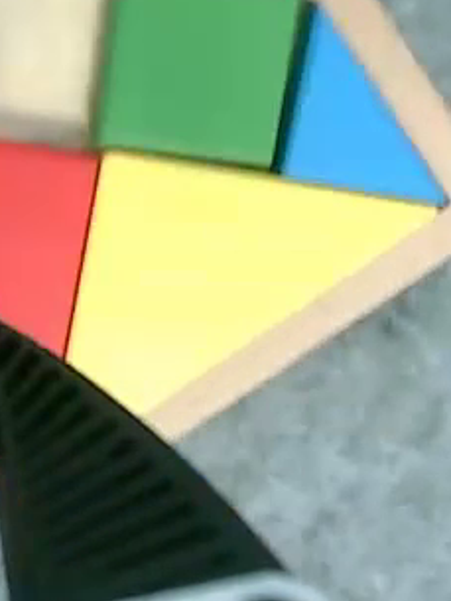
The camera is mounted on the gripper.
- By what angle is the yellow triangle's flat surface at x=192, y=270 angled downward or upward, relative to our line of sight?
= 14 degrees down
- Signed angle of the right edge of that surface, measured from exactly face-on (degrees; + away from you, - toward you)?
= 13
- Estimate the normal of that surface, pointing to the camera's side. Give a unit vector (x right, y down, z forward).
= (0.25, 0.27, -0.93)
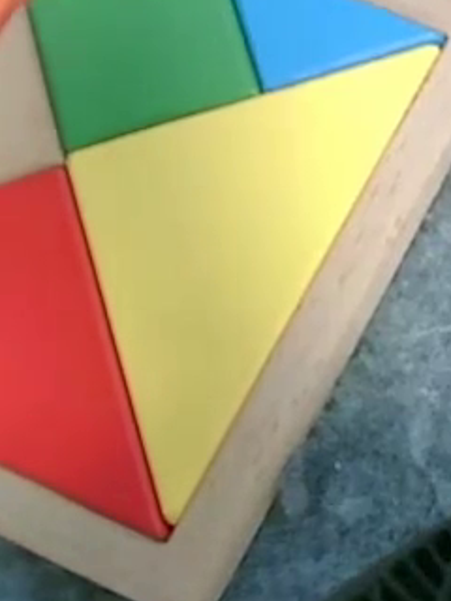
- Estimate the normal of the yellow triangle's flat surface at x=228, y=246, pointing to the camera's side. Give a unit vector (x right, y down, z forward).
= (-0.29, -0.31, -0.91)
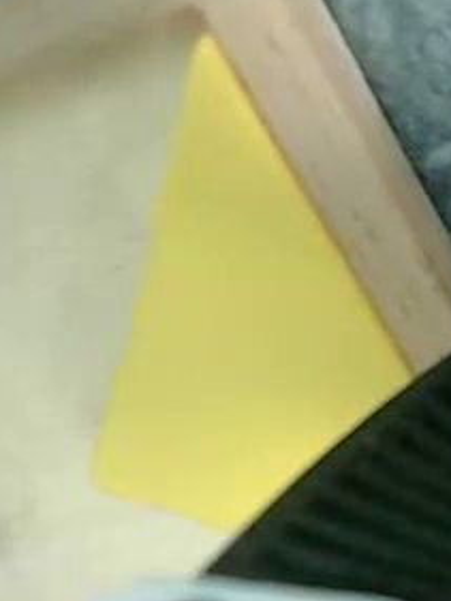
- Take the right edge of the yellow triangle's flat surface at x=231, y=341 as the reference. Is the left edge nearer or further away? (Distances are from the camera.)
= further away
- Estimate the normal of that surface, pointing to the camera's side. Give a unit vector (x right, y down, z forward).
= (-0.38, 0.51, -0.77)
